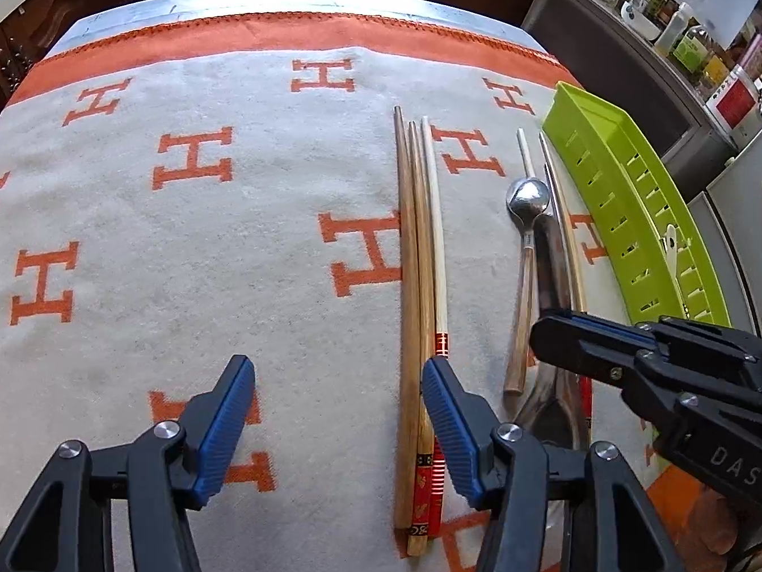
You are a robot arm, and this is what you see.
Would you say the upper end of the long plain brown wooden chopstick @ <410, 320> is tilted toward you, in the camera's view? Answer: no
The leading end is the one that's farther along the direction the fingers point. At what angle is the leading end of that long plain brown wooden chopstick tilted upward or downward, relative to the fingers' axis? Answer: upward by 48°
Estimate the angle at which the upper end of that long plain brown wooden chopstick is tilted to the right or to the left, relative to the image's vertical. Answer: 0°
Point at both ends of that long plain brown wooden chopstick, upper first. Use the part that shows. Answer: <399, 106> and <400, 532>
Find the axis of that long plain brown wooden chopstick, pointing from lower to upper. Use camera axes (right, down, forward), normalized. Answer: (0.02, -0.90, 0.43)
